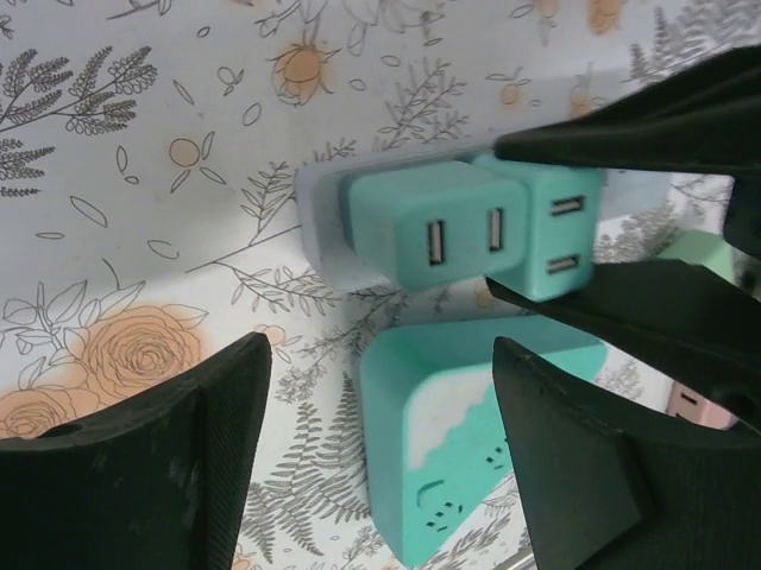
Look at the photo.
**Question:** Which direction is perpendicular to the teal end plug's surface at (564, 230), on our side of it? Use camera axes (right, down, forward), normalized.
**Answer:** [0.39, 0.38, -0.84]

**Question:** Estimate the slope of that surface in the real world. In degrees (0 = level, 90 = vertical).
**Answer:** 2 deg

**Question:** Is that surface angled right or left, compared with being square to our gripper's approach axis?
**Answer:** Right

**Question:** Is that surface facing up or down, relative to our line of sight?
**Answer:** Down

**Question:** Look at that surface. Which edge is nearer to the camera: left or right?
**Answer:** Left

